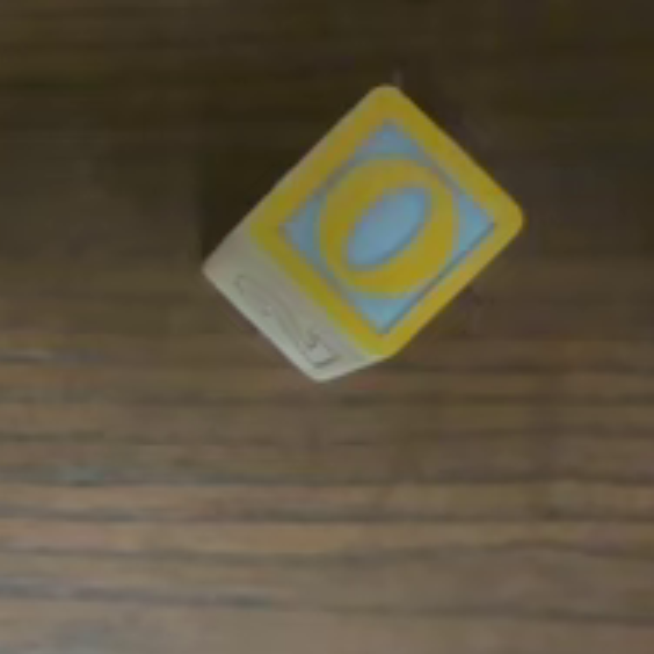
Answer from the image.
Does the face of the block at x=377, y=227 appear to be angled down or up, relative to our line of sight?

up

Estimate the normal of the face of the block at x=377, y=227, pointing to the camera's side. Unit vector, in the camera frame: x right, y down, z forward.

x=0.27, y=-0.14, z=-0.95

